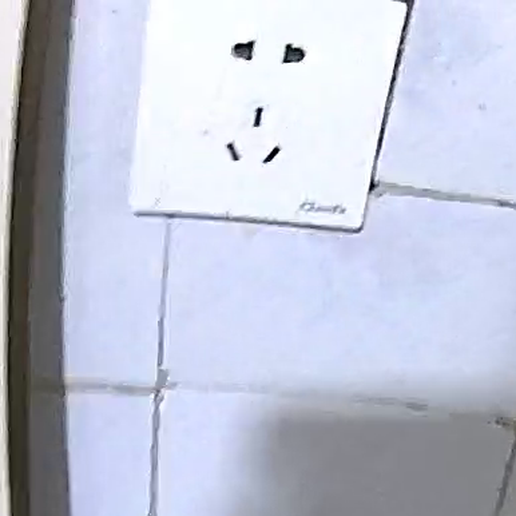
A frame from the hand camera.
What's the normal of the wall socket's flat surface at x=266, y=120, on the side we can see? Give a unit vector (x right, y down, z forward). x=-0.07, y=0.31, z=-0.95
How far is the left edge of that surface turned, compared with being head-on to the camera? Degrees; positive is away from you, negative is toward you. 4
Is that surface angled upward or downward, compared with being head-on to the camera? down
